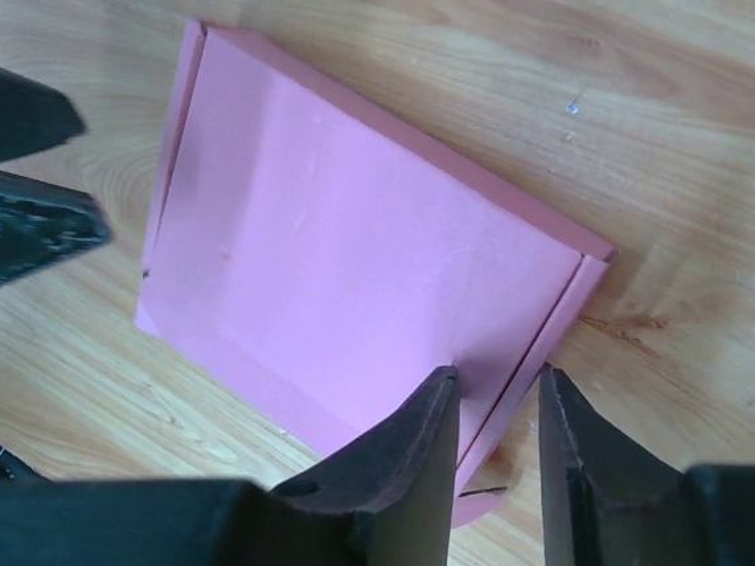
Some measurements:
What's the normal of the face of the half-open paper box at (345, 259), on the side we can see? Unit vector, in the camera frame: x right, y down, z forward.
(-0.51, 0.17, -0.84)
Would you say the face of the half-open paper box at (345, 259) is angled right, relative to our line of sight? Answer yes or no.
No
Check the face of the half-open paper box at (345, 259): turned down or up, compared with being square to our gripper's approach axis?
Up
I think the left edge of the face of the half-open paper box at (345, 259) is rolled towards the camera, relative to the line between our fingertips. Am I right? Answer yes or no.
No
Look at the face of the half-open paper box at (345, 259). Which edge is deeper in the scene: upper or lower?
The lower edge
